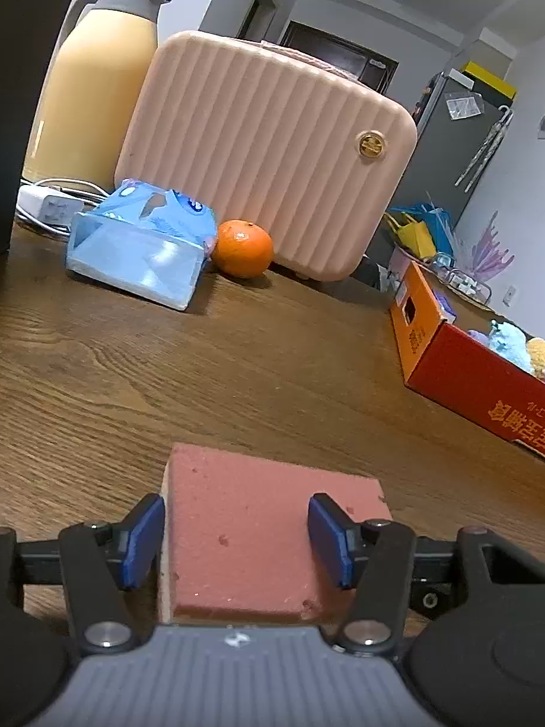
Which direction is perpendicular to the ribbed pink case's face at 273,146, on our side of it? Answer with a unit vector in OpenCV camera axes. [-0.09, 0.48, -0.87]
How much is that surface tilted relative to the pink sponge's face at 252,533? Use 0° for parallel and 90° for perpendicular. 88 deg
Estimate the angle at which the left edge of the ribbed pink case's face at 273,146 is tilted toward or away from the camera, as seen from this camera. 5 deg away from the camera
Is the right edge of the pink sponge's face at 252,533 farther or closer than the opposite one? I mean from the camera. farther
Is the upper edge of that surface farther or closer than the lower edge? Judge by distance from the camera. farther
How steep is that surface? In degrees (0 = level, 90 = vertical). 6 deg
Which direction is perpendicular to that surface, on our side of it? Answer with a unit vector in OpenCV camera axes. [0.30, -0.84, -0.45]
